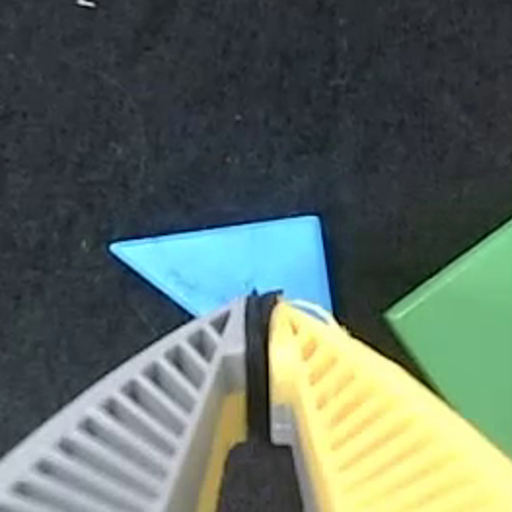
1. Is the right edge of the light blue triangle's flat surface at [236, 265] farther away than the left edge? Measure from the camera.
No
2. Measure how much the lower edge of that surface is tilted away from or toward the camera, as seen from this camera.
0°
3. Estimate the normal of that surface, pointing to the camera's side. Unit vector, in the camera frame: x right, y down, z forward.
x=-0.15, y=-0.01, z=-0.99
